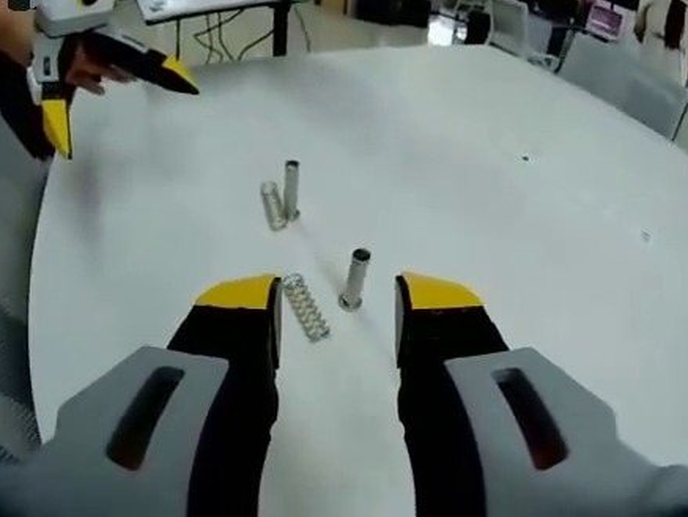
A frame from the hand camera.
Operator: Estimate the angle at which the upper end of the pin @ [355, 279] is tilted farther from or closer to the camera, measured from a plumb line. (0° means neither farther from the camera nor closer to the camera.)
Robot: closer to the camera by 1°
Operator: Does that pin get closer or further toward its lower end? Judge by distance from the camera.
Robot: further
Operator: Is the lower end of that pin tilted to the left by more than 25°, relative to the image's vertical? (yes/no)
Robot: no
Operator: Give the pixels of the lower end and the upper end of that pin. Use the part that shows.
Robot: [347, 310] and [362, 248]
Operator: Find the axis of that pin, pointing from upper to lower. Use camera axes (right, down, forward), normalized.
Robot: (-0.10, 0.62, 0.78)
